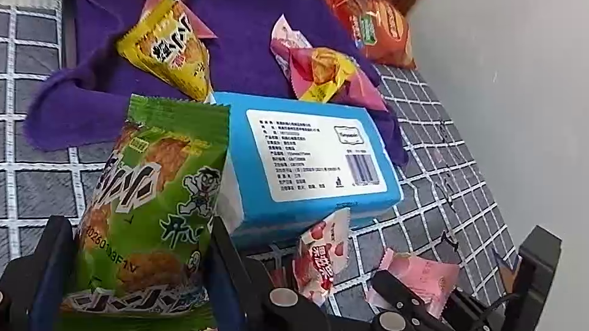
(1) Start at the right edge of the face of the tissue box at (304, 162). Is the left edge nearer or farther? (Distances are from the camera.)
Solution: Nearer.
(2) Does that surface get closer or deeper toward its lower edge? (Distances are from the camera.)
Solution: Closer.
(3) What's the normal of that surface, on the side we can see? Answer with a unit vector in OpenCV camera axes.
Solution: [0.57, -0.46, -0.68]
